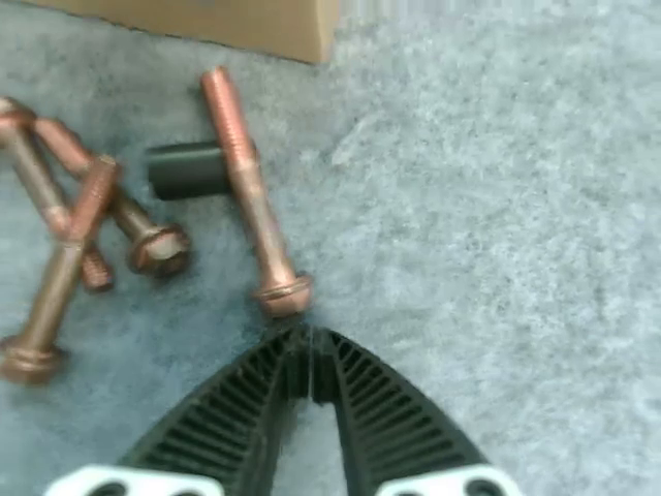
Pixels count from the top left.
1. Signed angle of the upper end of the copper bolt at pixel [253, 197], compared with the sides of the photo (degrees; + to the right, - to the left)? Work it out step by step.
Ends: upper [213, 68]; lower [289, 315]
Result: -17
